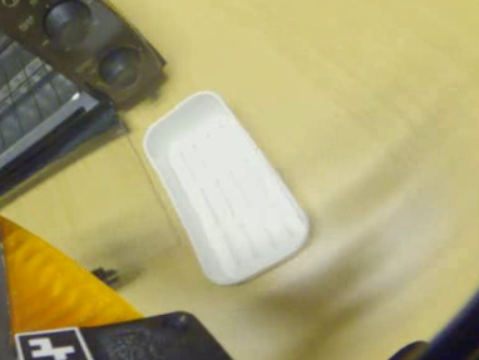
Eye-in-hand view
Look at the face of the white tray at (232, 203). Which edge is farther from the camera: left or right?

The left edge.

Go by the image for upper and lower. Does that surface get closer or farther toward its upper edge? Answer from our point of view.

Farther.

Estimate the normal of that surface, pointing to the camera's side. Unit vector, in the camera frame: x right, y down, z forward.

(-0.22, -0.20, -0.95)

